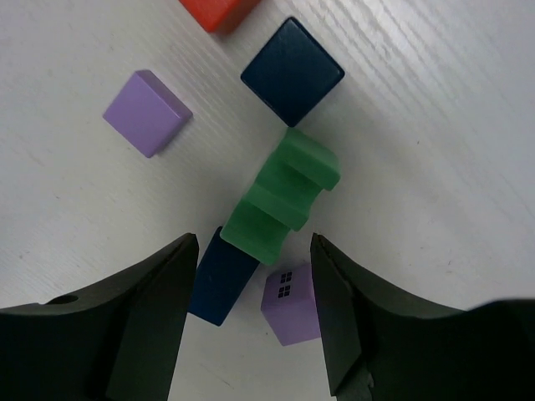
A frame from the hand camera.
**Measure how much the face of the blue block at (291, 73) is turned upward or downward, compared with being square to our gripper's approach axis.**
up by 26°

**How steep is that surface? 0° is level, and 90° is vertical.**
1°

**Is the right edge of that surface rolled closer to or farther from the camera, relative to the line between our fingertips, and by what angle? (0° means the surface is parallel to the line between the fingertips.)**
closer by 8°

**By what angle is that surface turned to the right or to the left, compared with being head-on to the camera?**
left by 5°

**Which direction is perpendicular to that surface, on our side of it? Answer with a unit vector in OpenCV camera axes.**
x=-0.15, y=0.41, z=-0.90

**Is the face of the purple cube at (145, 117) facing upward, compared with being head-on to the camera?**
no

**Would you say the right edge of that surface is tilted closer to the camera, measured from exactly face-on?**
yes

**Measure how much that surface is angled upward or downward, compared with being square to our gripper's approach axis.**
up by 25°

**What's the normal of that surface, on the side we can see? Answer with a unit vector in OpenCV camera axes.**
x=-0.15, y=0.41, z=-0.90

